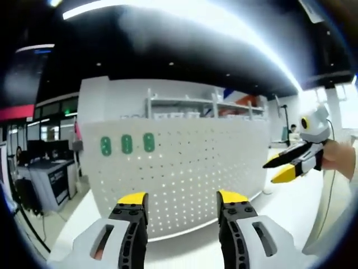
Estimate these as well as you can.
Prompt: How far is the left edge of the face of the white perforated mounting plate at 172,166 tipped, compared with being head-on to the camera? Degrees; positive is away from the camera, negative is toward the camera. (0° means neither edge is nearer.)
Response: -19

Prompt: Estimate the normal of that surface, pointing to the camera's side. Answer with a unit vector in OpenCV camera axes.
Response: [0.36, -0.02, -0.93]

